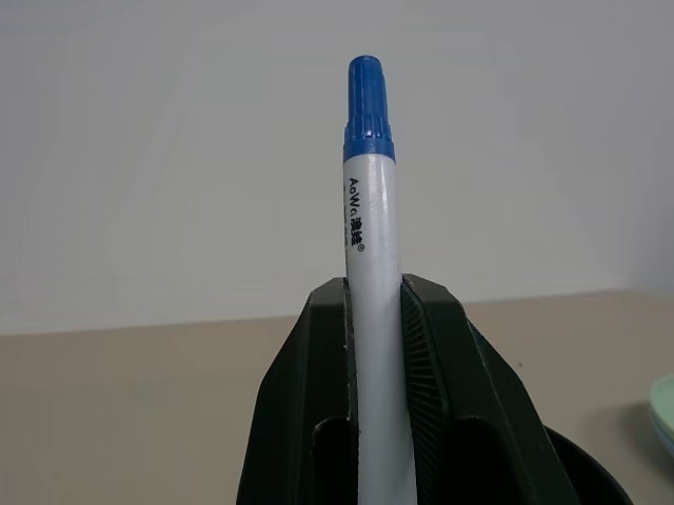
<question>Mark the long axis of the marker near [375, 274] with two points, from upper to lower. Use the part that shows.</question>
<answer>[364, 55] and [385, 504]</answer>
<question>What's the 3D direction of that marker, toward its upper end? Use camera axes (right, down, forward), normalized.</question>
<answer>[-0.02, -0.95, 0.30]</answer>
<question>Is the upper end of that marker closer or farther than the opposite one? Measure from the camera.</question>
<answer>farther</answer>
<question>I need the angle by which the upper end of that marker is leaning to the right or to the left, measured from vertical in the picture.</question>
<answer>3 degrees left</answer>
